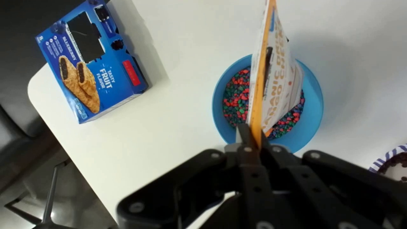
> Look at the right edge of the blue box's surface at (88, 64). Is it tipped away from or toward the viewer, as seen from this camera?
toward
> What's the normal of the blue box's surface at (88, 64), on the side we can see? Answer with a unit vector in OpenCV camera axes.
[-0.23, 0.17, -0.96]
